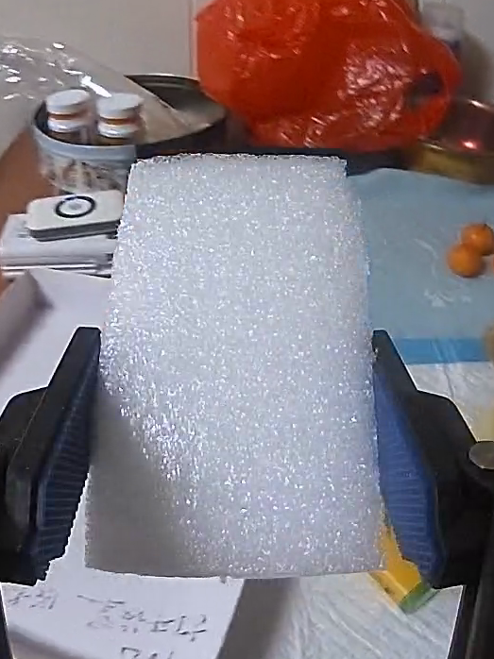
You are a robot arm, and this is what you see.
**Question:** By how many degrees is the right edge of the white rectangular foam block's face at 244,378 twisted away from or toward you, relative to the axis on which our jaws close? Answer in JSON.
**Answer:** {"direction": "toward", "degrees": 1}

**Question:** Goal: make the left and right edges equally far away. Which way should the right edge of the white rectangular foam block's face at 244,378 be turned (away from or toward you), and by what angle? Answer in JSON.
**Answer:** {"turn": "toward", "degrees": 1}

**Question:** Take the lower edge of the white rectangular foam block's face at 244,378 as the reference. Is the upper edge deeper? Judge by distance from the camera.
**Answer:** yes

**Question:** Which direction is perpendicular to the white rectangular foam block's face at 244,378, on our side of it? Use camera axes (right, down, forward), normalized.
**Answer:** x=0.03, y=-0.41, z=-0.91

